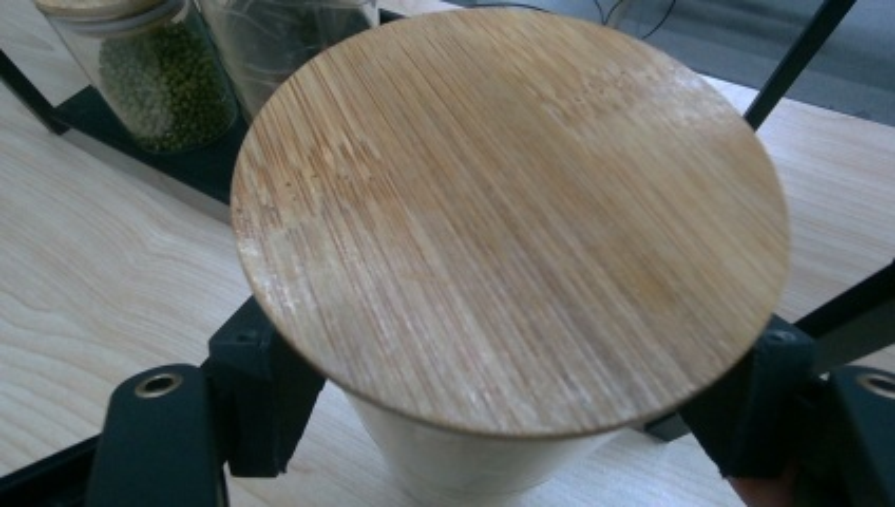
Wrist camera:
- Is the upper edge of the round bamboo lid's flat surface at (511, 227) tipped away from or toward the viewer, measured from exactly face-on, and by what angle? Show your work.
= Normal (right, down, forward): (0.00, -0.51, -0.86)
Result: 34 degrees away from the viewer
